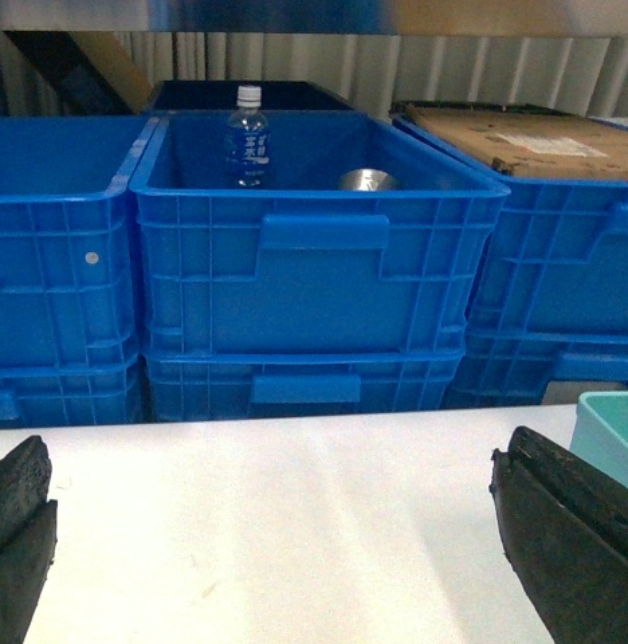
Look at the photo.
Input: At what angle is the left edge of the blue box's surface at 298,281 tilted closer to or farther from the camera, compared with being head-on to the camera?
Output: Closer to the camera by 10°.
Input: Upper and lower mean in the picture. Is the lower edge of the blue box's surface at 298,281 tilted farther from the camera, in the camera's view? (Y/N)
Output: Y
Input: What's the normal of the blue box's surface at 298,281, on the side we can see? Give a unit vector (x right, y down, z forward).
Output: (0.18, 0.53, -0.83)
